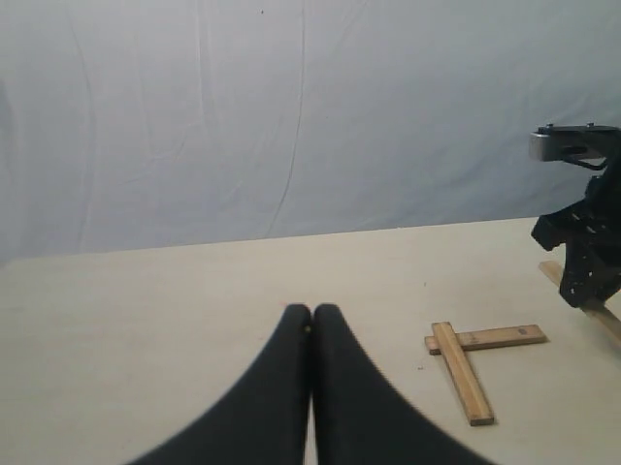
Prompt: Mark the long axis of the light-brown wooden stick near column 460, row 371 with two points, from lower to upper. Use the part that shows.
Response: column 483, row 426 and column 439, row 321

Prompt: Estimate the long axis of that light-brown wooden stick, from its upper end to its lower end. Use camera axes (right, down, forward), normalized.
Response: (0.03, 0.48, -0.88)

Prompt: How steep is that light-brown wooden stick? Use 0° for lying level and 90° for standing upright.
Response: 5 deg.

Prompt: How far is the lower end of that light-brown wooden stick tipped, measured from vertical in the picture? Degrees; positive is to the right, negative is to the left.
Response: 23

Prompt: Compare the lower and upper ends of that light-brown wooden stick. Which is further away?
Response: Upper.

